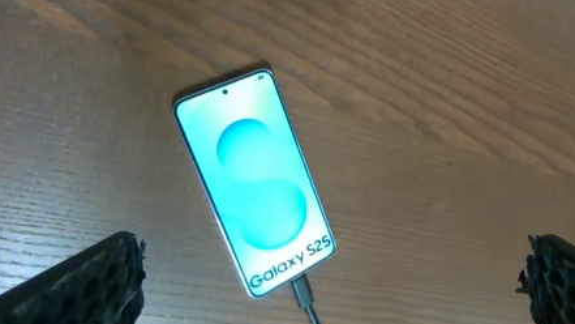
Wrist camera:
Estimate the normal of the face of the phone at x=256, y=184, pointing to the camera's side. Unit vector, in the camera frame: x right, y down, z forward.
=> [0.34, 0.15, -0.93]
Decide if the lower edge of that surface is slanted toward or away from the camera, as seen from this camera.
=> away
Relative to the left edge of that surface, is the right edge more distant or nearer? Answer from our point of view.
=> more distant
